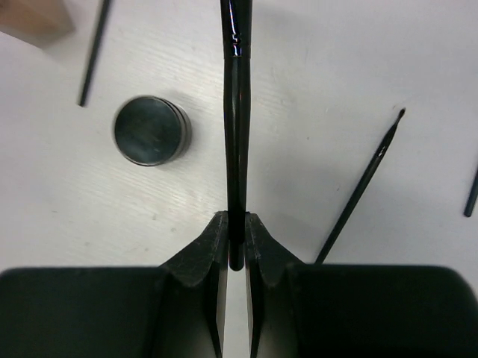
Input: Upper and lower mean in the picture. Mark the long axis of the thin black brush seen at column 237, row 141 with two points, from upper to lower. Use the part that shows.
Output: column 238, row 0 and column 236, row 269
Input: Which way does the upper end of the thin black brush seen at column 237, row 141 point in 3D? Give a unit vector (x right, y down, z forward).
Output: x=0.01, y=-0.95, z=-0.32
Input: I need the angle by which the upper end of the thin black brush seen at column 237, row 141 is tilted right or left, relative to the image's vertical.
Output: 1° right
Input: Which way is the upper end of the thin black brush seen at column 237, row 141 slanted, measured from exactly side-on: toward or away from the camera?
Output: toward the camera
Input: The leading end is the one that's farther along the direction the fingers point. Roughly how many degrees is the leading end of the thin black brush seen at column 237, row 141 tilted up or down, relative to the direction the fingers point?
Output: 60° up
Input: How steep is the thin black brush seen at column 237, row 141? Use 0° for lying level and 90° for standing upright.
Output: 11°
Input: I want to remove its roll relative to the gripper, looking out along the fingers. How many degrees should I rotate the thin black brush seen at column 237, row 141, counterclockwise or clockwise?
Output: turn it 1° counterclockwise
